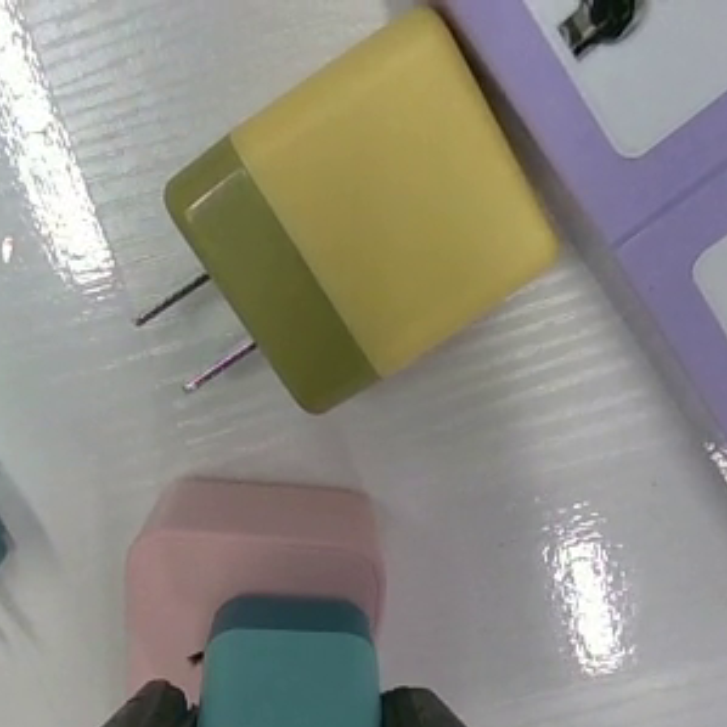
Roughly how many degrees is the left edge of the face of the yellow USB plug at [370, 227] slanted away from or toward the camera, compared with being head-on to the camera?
toward by 2 degrees
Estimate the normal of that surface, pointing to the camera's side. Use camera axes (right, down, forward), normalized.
(0.03, 0.25, -0.97)
